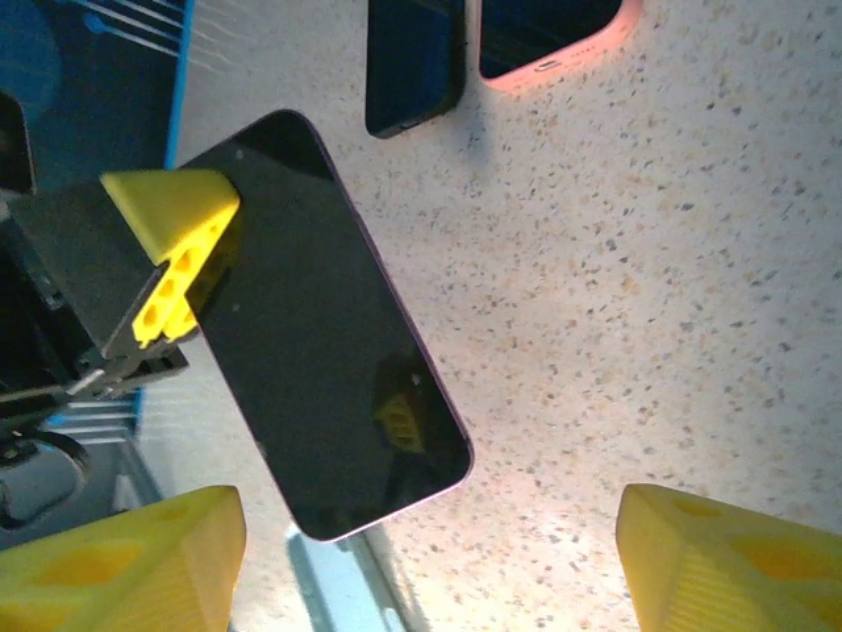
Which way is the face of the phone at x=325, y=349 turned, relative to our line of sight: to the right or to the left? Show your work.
Normal (right, down, forward): x=-0.18, y=-0.01, z=-0.98
Result: Left.
